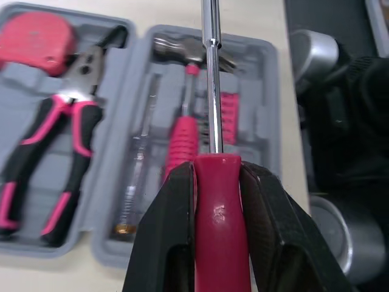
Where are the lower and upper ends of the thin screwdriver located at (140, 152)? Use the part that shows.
(124, 234) and (156, 73)
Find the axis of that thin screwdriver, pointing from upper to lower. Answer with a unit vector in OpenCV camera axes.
[-0.10, 0.92, -0.38]
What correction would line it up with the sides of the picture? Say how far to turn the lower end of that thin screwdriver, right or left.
turn it 11 deg right
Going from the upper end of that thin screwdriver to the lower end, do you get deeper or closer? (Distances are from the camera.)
closer
